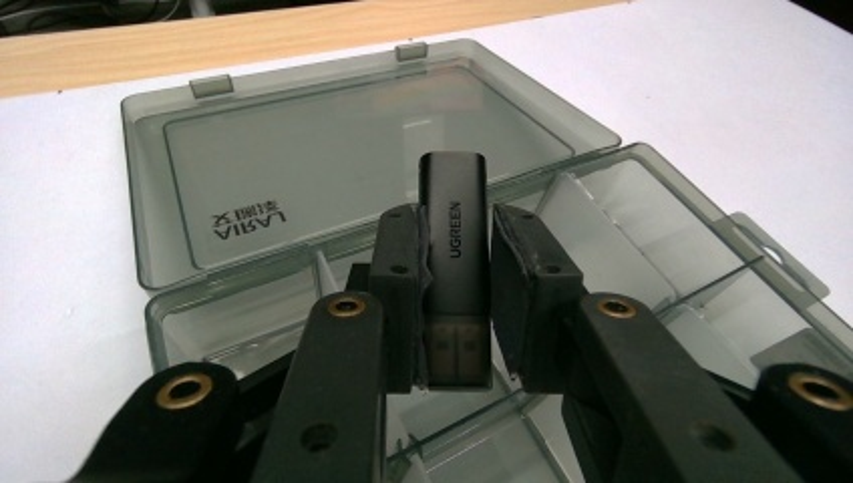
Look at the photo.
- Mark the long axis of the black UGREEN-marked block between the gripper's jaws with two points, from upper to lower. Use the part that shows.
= <458, 153> and <458, 387>
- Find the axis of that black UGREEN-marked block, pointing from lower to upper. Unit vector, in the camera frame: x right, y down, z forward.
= [0.03, -0.91, 0.41]
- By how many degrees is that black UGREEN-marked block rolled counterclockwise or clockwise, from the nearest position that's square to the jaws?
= 2° clockwise
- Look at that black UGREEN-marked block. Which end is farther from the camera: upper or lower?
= the upper end
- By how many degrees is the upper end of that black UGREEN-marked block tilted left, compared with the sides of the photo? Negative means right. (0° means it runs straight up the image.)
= 0
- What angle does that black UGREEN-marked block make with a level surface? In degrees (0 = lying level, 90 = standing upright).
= 12°
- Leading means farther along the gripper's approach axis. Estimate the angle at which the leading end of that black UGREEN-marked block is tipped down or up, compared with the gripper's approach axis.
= 48° up
